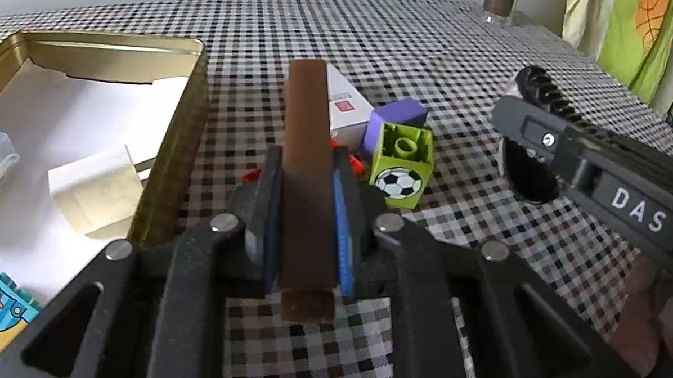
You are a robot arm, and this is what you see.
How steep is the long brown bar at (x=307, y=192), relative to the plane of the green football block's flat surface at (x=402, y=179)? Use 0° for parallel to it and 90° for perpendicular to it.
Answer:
67°.
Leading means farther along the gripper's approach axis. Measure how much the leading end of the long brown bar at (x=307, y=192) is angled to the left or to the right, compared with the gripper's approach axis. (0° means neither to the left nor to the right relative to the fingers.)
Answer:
0°.
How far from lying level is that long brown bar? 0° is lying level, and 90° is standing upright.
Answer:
14°.
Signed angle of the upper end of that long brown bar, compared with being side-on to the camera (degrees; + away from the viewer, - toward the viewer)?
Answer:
29
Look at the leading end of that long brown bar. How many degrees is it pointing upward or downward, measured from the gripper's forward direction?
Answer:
Upward by 30°.
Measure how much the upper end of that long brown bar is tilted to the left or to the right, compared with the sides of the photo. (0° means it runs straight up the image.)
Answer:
0°.
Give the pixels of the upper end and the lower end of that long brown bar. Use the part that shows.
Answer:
(x=307, y=59) and (x=307, y=322)
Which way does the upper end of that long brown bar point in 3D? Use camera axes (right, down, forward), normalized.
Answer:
[-0.05, -0.91, 0.42]
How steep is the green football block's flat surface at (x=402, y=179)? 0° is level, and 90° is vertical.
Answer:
87°.
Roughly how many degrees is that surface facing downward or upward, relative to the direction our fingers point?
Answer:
Downward by 12°.
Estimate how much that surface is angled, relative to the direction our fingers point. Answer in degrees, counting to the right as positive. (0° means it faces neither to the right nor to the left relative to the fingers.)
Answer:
-14
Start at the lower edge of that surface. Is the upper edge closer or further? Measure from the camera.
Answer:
Closer.
